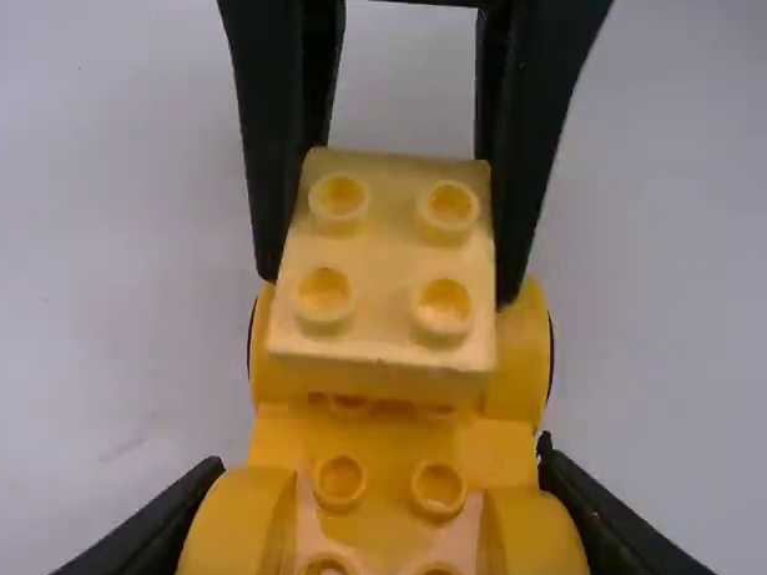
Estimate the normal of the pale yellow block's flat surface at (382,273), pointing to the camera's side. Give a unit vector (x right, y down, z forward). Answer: (0.00, -0.43, -0.90)
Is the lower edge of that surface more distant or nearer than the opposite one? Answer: nearer
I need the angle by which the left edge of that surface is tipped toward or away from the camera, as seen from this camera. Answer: 0 deg
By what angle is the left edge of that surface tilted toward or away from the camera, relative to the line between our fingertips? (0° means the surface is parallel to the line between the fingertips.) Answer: 0 deg
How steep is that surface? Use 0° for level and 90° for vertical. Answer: 14 deg
